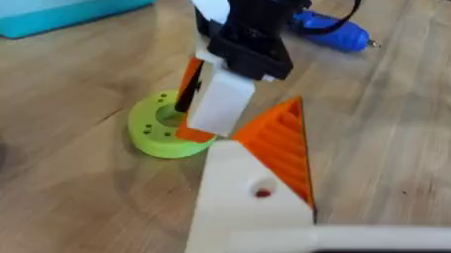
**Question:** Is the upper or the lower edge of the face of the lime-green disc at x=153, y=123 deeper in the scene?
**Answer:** the upper edge

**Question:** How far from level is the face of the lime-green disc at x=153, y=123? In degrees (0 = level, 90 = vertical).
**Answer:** 2°

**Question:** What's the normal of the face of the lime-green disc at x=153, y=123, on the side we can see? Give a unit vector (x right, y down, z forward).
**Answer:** x=0.01, y=-0.72, z=-0.69

